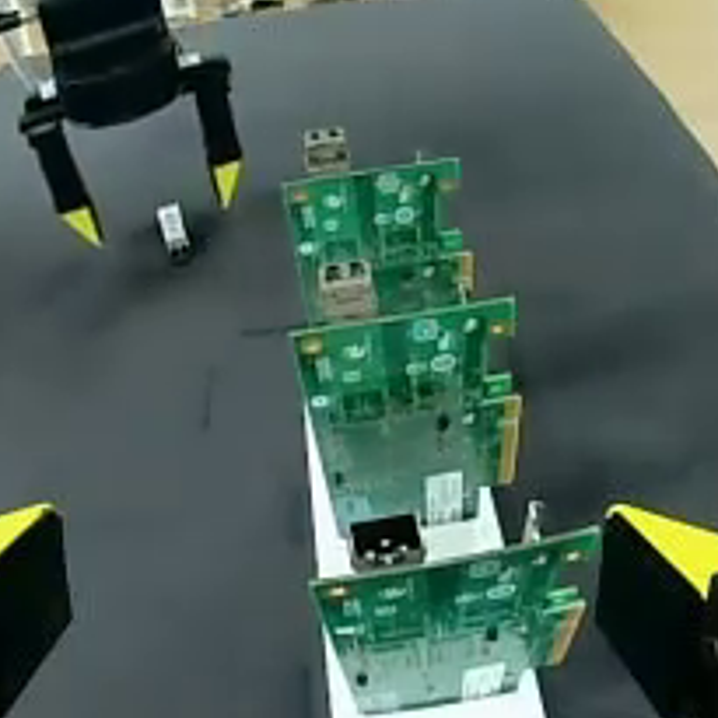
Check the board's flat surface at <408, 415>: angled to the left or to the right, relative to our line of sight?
right
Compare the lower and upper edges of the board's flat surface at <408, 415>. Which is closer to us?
upper
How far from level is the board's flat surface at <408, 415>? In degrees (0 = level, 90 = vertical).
89°
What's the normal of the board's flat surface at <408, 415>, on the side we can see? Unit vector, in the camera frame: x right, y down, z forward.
x=0.14, y=0.74, z=-0.66
